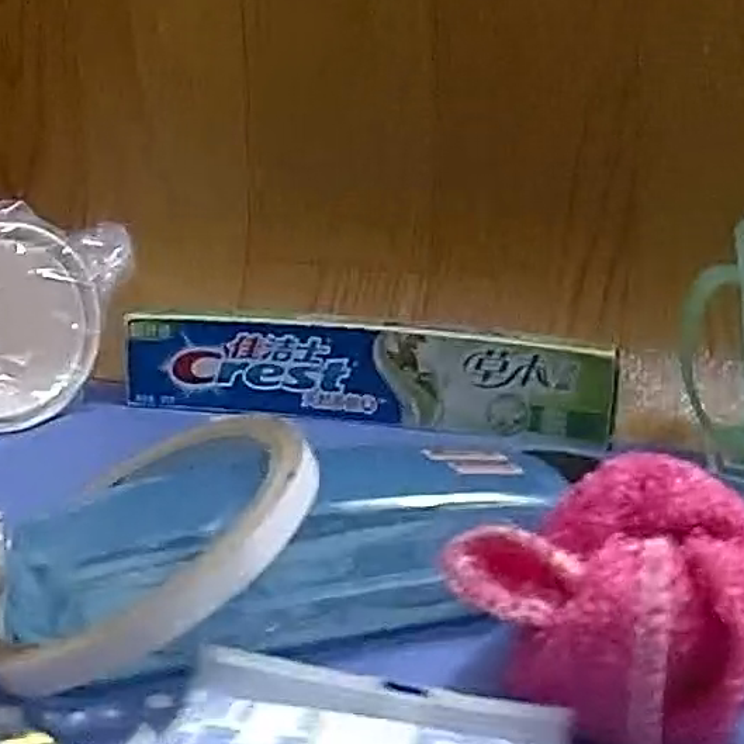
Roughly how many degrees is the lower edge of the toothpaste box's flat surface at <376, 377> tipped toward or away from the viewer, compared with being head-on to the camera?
6 degrees away.
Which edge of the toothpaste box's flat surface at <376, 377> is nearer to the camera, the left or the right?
Right.
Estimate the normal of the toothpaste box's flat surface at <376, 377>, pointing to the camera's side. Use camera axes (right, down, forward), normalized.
(-0.19, 0.09, -0.98)
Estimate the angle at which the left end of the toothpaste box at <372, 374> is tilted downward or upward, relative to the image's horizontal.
5 degrees up.
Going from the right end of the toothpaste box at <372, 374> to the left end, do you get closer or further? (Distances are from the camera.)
Further.
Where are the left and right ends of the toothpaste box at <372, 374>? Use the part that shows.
<125, 361> and <617, 400>
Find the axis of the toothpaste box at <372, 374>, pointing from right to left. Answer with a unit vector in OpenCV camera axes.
(-0.98, -0.07, 0.19)
